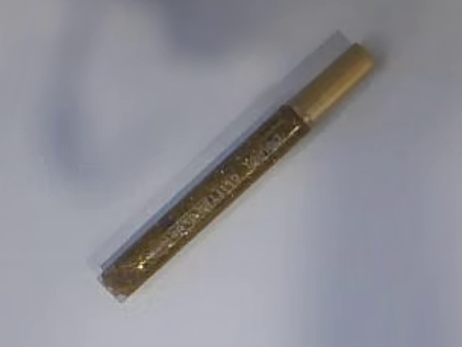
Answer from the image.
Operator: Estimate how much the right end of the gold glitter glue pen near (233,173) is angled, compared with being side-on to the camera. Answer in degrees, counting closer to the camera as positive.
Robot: 5
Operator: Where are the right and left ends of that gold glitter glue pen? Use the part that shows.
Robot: (368,52) and (107,288)
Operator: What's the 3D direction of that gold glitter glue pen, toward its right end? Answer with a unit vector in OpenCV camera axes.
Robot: [0.74, -0.67, -0.08]
